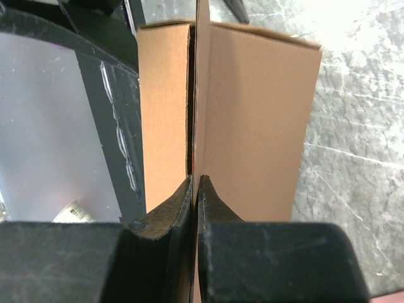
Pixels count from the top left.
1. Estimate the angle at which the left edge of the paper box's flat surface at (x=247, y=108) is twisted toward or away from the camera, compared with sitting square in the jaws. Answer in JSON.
{"direction": "toward", "degrees": 45}
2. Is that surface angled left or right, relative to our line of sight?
right
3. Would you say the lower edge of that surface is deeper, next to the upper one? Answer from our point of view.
yes
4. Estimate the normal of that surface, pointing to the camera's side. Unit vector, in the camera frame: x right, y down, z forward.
[0.68, 0.30, -0.67]
